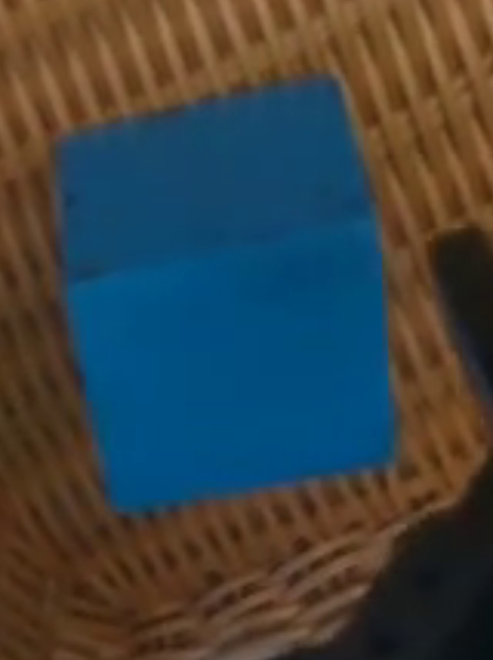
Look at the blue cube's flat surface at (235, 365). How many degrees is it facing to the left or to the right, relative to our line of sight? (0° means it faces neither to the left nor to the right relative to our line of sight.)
right by 4 deg
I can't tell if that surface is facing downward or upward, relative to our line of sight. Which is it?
down
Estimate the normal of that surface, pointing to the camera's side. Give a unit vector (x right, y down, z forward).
[0.06, 0.56, -0.82]
